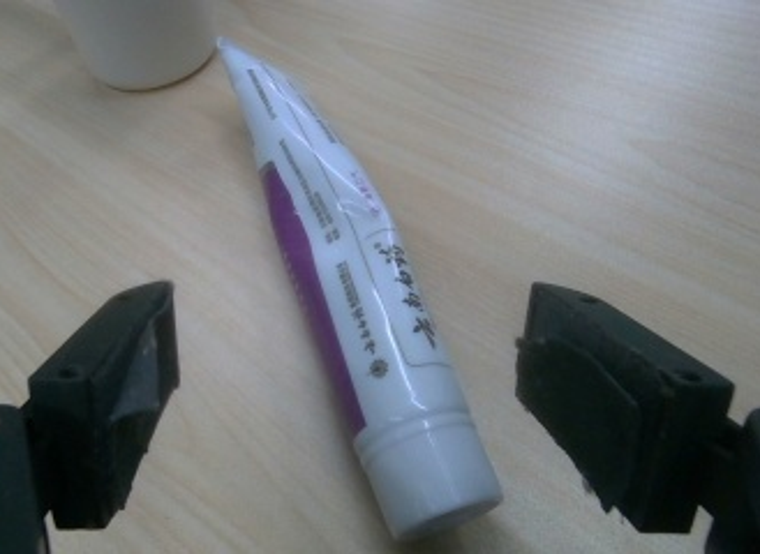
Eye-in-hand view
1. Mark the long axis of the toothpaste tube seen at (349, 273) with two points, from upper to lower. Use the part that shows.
(244, 30) and (456, 525)
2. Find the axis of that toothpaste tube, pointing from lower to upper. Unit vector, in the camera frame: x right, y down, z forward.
x=-0.36, y=-0.78, z=0.50
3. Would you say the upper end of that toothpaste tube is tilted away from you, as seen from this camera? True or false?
true
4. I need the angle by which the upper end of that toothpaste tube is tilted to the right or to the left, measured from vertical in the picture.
23° to the left
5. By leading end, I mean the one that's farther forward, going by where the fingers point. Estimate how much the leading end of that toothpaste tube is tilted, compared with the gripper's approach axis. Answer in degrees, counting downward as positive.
-37
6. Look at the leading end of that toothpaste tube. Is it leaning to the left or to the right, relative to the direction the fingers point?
to the left
